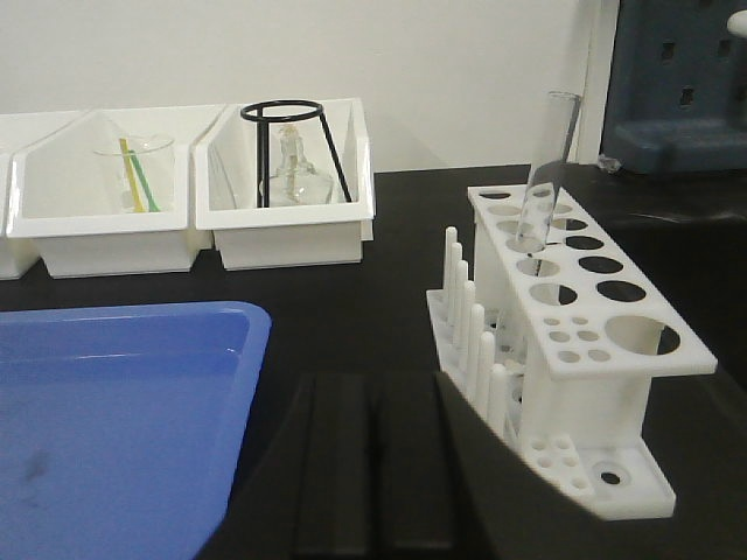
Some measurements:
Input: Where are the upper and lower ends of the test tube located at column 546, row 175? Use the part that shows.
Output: column 567, row 93 and column 527, row 253
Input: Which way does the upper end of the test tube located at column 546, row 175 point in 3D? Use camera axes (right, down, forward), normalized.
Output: [-0.05, -0.62, -0.78]
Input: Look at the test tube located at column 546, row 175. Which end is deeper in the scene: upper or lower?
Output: Lower.
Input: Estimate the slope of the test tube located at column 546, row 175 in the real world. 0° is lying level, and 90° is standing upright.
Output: 67 deg.
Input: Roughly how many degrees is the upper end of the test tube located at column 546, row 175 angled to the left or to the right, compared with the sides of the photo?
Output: 14 deg right.
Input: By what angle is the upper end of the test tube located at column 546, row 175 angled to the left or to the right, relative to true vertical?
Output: 6 deg right.
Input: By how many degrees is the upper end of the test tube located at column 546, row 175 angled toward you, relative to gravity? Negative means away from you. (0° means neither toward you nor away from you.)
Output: 22
